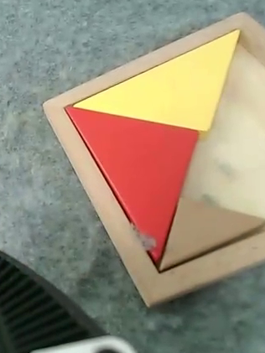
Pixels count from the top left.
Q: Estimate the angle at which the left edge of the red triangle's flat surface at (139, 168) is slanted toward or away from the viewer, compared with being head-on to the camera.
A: Toward the viewer by 1 degree
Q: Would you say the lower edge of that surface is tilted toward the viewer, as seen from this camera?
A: Yes
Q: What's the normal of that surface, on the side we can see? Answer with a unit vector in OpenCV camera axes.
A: (0.00, -0.48, -0.88)
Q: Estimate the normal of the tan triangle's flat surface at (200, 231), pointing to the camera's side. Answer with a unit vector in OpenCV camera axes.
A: (0.03, -0.46, -0.89)
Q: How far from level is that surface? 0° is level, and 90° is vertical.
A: 2 degrees
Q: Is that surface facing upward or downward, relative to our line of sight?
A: Upward
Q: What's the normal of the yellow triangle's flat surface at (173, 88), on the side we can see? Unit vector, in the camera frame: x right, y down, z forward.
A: (0.01, -0.49, -0.87)
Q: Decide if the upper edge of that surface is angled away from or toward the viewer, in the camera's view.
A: Away from the viewer
